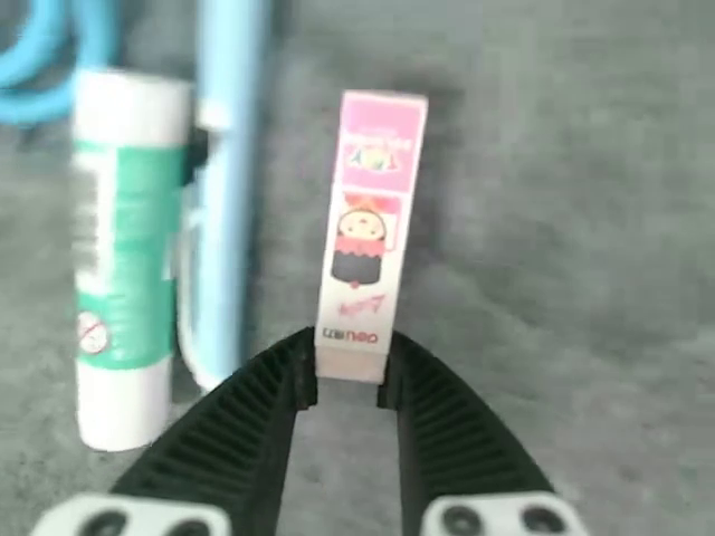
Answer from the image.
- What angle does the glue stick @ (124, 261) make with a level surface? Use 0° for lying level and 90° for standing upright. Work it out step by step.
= Ends: upper (126, 71); lower (122, 450)
Axis, lower to upper (right, down, forward): x=0.14, y=-0.95, z=-0.29
Up: x=-0.02, y=0.31, z=-0.95
Result: 1 deg
